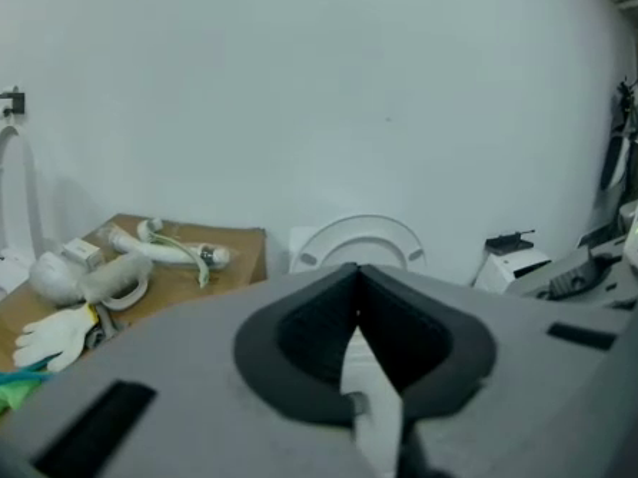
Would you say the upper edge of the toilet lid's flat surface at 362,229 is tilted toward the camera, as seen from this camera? yes
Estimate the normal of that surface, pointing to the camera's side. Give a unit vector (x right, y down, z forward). [0.04, 0.36, -0.93]
